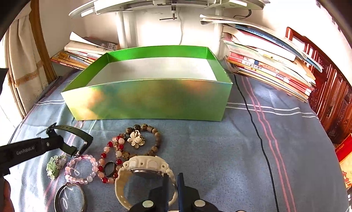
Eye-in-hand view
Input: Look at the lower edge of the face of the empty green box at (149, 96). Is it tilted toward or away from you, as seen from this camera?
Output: away from me
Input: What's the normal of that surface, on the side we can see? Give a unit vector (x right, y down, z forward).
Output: x=-0.03, y=0.64, z=-0.77
